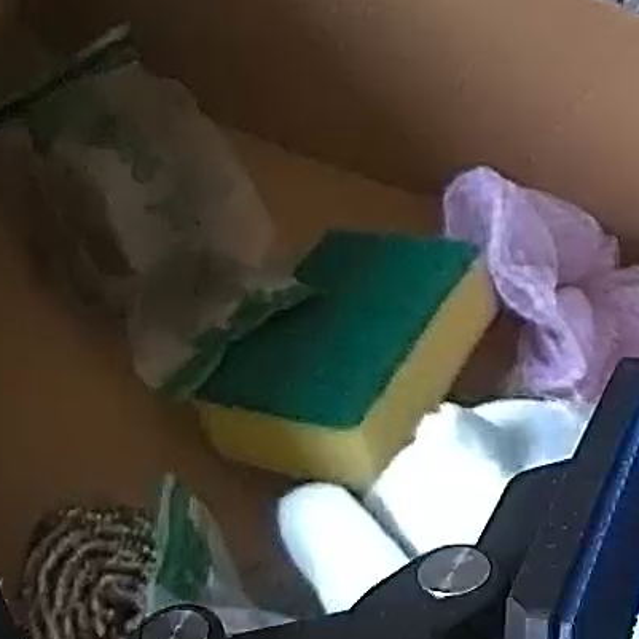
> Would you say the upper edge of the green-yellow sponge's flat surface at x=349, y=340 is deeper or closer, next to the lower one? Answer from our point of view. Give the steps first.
Normal (right, down, forward): x=-0.24, y=-0.75, z=-0.61
Result: Deeper
